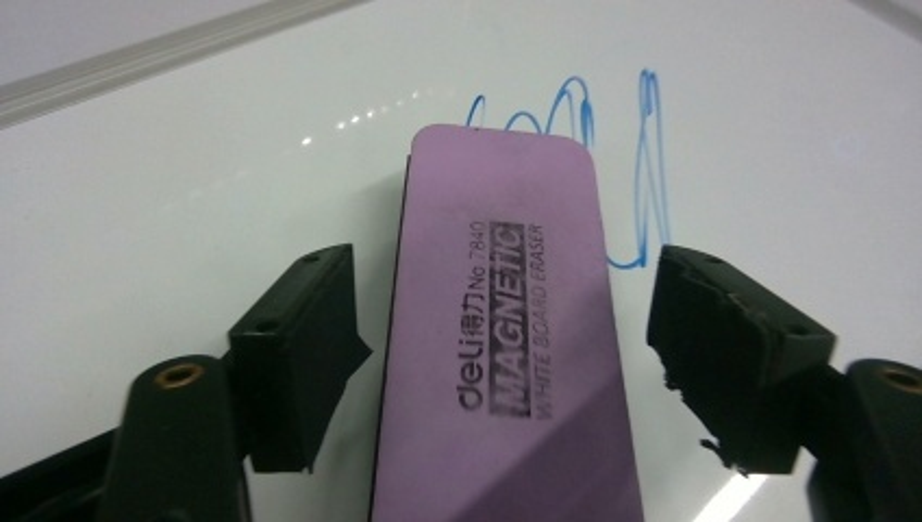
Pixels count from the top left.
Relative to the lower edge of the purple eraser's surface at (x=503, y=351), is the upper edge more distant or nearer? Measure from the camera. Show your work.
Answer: Normal (right, down, forward): (0.11, -0.50, -0.86)
Result: more distant
